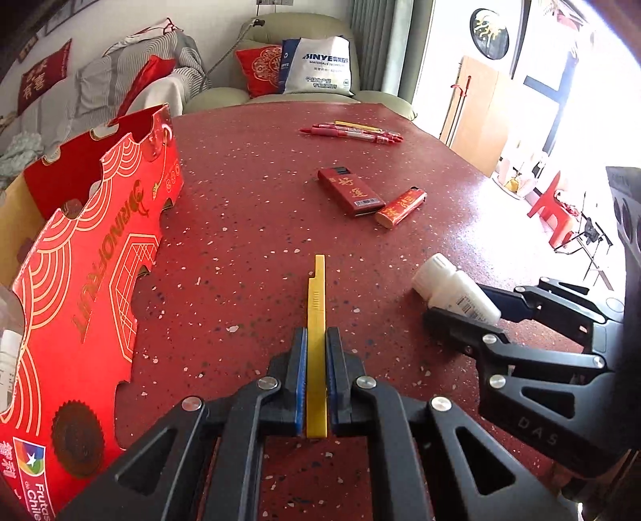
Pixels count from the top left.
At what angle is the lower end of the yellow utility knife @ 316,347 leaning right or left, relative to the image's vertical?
left by 1°

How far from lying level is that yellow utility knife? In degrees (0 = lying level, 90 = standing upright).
0°

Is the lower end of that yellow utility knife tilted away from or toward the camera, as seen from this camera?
toward the camera

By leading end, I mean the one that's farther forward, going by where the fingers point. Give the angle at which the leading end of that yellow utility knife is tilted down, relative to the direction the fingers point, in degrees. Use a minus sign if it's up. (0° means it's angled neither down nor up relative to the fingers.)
-36

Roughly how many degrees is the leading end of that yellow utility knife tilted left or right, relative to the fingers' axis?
right by 1°

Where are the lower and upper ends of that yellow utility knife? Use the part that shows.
315,438 and 317,254

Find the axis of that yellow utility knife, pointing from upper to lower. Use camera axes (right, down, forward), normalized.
(0.00, 0.75, -0.66)

